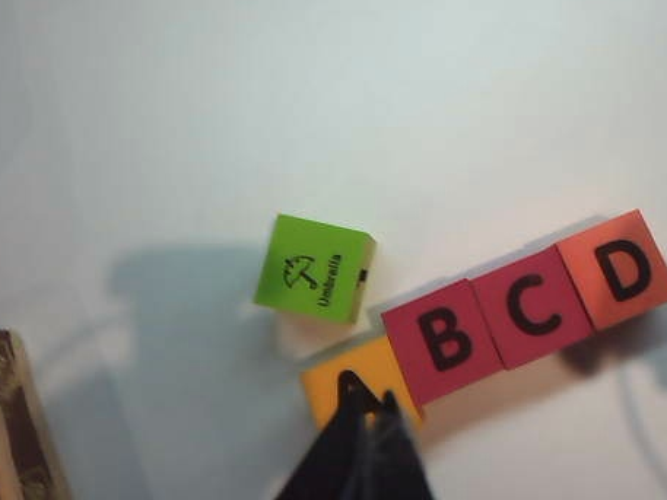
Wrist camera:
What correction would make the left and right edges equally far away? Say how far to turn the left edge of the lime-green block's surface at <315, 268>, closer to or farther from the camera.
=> Turn it closer to the camera by 10 deg
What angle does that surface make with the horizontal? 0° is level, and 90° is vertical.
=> 0 deg
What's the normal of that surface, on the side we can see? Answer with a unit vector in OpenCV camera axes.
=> x=-0.16, y=-0.09, z=-0.98
